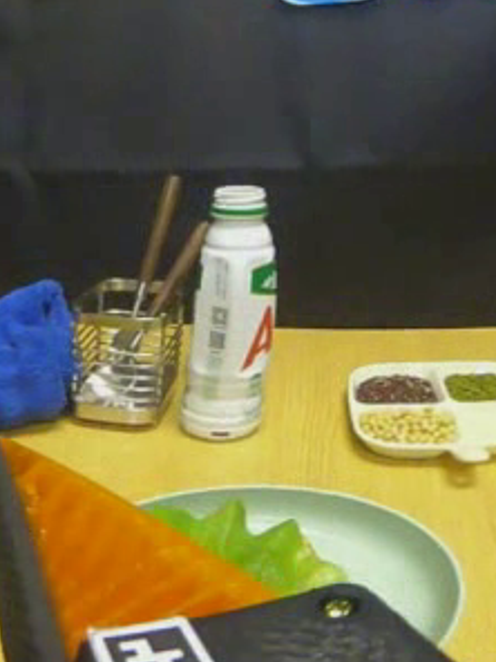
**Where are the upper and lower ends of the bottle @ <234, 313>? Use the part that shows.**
<241, 186> and <217, 440>

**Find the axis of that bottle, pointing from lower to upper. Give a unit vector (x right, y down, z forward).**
[0.07, -0.96, -0.27]

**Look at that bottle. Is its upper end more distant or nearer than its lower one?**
Nearer

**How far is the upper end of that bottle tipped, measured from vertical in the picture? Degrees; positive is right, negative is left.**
5

